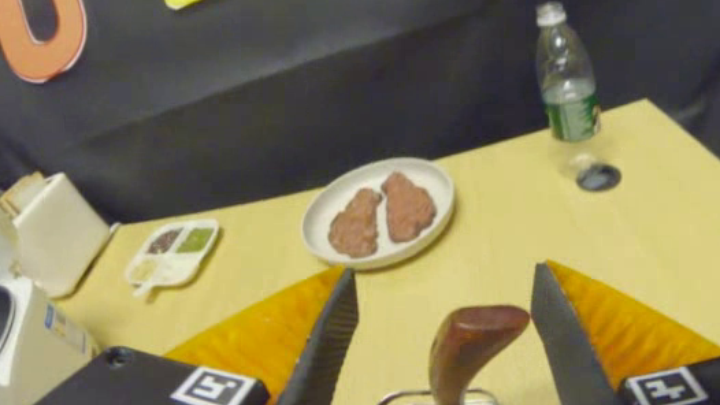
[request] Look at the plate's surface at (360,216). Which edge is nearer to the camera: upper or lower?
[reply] Lower
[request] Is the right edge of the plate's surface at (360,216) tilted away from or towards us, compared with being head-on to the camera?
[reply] Towards
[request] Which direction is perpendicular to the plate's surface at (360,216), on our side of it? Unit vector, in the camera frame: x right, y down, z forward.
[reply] (-0.39, -0.71, -0.59)
